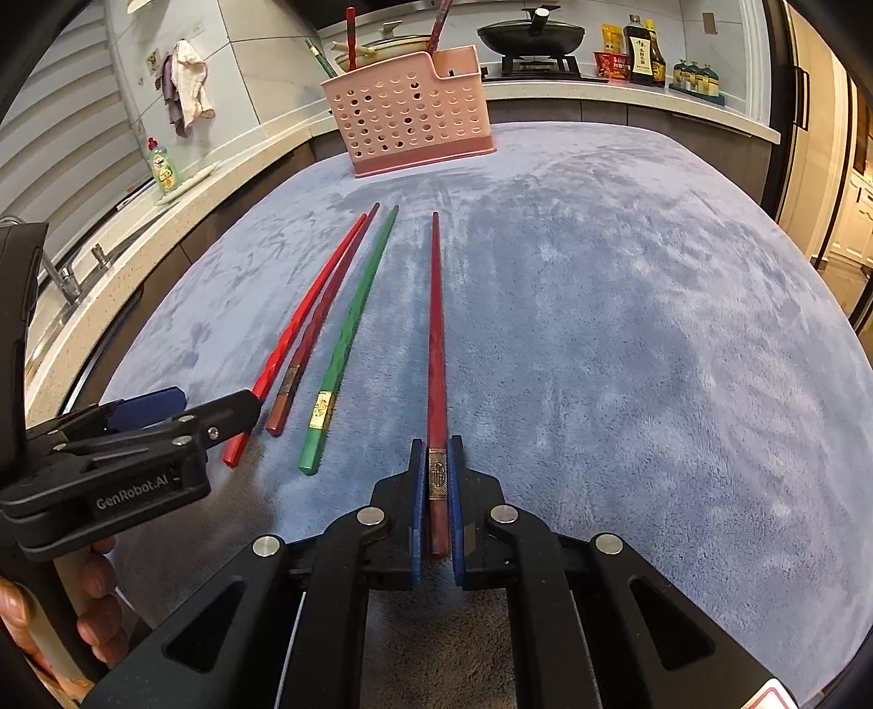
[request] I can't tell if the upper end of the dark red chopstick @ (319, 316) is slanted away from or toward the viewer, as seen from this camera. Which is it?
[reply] Away from the viewer
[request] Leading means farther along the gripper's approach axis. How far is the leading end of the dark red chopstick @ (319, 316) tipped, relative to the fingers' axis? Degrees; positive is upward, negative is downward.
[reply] 36
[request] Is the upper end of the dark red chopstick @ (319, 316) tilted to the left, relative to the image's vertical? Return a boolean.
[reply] False
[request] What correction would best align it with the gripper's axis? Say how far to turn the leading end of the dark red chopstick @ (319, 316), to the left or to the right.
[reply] Turn it to the left by 6 degrees
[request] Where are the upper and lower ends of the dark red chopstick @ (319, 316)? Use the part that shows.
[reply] (378, 203) and (271, 434)
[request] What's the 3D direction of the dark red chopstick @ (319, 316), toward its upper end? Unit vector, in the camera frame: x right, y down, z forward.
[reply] x=0.09, y=-0.75, z=0.66
